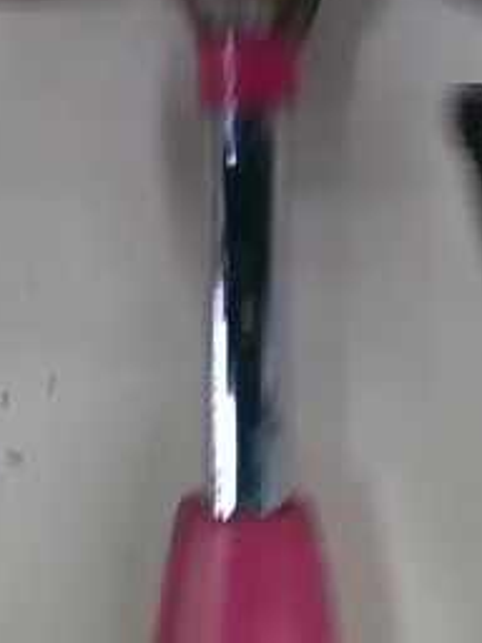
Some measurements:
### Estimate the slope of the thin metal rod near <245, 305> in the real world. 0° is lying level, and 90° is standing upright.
0 degrees.

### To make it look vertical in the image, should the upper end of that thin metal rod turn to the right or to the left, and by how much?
0 degrees.

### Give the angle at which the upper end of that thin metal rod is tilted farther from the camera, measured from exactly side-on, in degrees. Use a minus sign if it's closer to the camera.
-5

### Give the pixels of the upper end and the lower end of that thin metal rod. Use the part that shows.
<245, 109> and <244, 520>

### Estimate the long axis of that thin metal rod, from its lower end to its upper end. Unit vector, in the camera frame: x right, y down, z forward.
[0.02, -0.99, -0.11]

